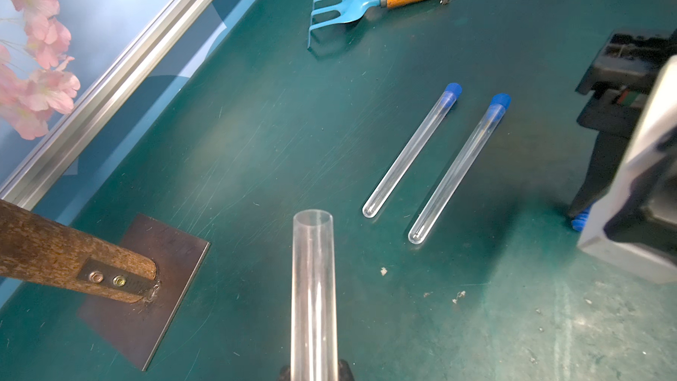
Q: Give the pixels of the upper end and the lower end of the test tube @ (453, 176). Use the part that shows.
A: (506, 94) and (411, 242)
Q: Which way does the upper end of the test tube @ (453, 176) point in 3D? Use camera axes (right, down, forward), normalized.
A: x=0.58, y=-0.76, z=0.29
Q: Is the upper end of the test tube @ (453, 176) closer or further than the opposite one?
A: Further
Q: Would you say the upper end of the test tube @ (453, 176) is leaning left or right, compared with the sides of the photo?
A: Right
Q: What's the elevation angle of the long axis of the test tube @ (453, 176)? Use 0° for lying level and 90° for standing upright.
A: 1 deg
